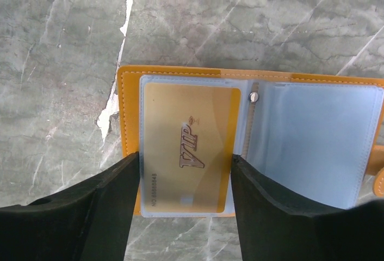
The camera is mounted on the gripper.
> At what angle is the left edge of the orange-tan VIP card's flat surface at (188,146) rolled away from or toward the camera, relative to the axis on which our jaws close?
4° toward the camera
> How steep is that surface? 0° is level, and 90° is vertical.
0°
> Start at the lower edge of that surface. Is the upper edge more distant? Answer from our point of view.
No
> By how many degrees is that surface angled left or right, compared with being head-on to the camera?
2° right
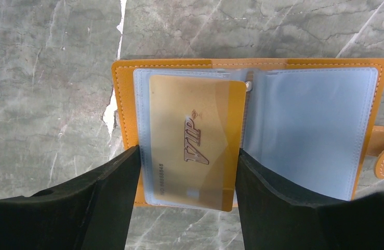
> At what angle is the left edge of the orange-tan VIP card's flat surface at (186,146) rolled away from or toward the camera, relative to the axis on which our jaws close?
8° away from the camera
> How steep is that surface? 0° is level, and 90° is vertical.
7°
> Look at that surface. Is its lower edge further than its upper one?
Yes
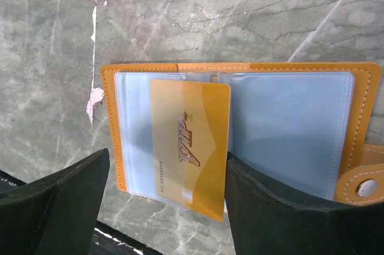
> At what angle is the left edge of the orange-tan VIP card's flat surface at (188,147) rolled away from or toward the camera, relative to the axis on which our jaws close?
31° away from the camera
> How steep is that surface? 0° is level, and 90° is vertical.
9°
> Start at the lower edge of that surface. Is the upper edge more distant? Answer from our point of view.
No
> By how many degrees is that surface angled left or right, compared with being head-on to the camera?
30° left
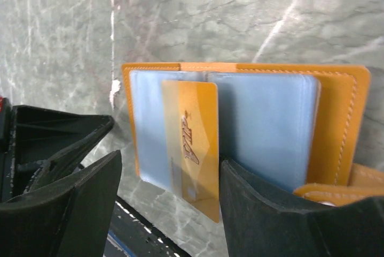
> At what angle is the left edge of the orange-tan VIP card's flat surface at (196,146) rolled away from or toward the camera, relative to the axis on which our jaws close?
49° away from the camera
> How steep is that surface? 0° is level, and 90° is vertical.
9°
